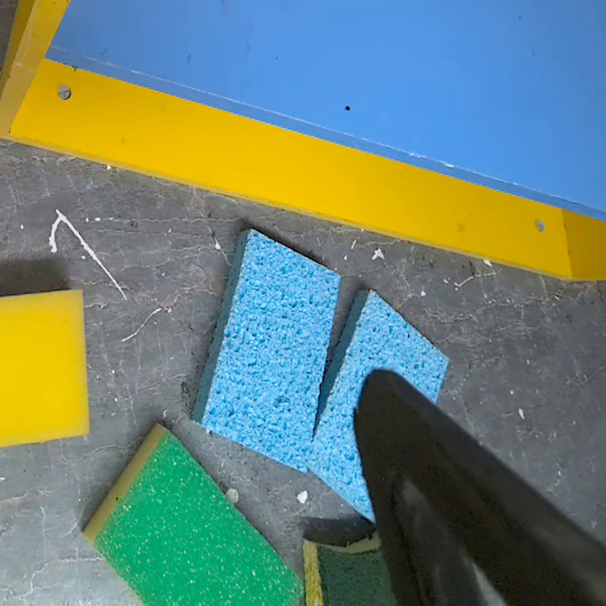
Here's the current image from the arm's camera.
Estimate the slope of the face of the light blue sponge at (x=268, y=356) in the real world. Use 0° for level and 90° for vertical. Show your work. Normal (right, down, forward): (0.60, -0.03, -0.80)
Up: (0.60, -0.04, -0.80)
Result: 1°
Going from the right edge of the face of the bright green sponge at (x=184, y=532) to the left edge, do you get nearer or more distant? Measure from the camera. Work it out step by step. Normal (right, down, forward): (0.60, -0.05, -0.80)
Result: Nearer
